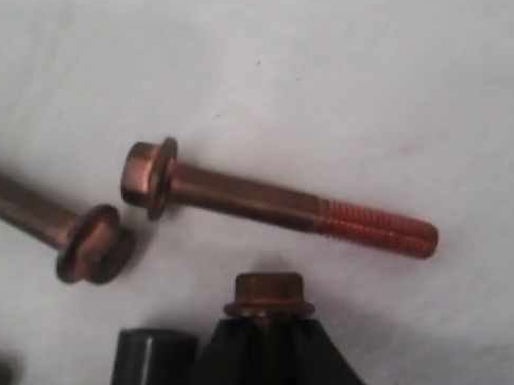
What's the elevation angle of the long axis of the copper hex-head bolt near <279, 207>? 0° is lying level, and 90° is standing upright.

6 degrees

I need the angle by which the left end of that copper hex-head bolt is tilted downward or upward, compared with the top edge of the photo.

Upward by 13 degrees

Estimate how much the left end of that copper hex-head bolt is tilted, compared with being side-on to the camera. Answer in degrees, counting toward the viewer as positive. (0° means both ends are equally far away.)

8

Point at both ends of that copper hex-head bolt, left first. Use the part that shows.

<123, 172> and <438, 242>

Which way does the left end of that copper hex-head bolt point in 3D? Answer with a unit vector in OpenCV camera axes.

[-0.97, -0.22, -0.09]

